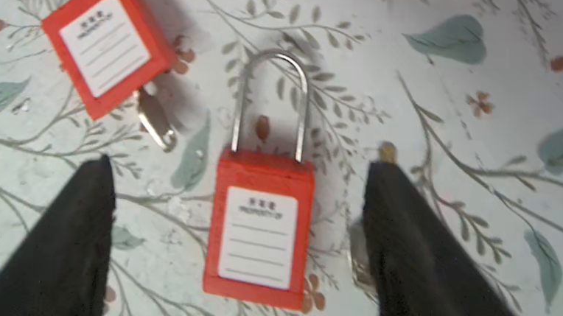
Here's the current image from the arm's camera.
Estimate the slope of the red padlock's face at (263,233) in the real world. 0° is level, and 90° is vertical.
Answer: 0 deg
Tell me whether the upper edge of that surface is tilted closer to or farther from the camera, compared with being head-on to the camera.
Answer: closer
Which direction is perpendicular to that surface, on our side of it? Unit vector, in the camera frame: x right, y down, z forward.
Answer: [0.01, 0.27, -0.96]
